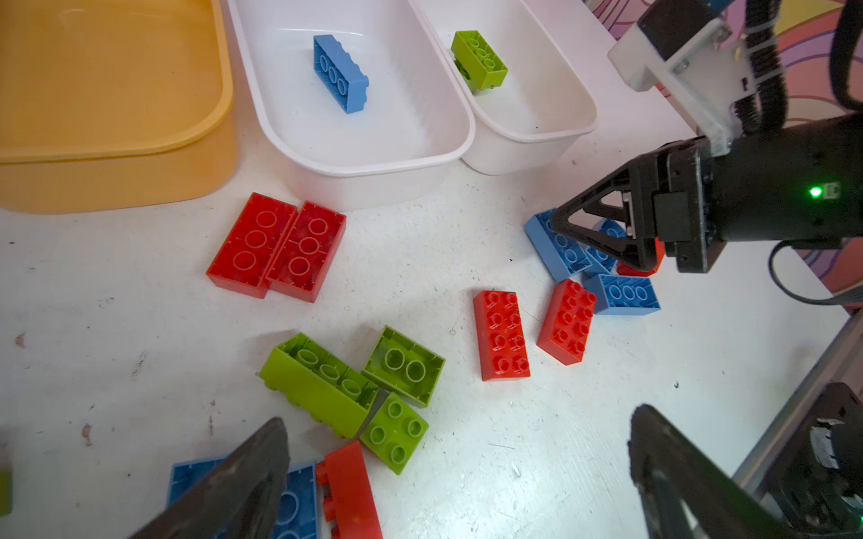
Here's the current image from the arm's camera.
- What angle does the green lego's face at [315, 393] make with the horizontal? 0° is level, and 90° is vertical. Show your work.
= Normal (right, down, forward): [-0.02, 0.05, -1.00]
Up: [0.28, -0.41, -0.87]
Result: 33°
